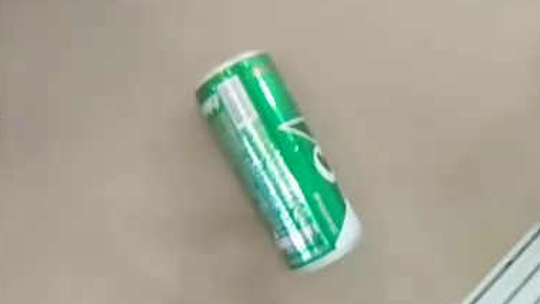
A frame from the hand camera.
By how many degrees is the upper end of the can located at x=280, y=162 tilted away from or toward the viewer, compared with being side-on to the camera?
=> away by 4°
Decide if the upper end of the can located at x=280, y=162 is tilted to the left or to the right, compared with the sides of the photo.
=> left
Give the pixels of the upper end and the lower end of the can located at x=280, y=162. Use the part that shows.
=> x=229, y=60 and x=332, y=262
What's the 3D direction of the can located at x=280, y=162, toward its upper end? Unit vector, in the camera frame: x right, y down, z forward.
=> (-0.46, -0.88, 0.09)
